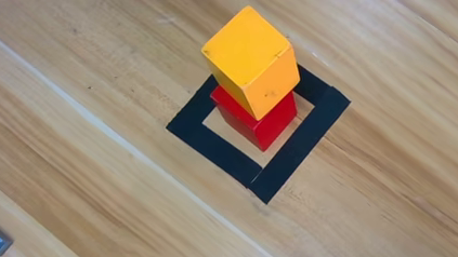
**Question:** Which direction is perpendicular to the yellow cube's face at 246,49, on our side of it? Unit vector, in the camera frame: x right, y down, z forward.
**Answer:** [-0.27, -0.41, -0.87]

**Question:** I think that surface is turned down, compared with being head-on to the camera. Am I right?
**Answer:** nope

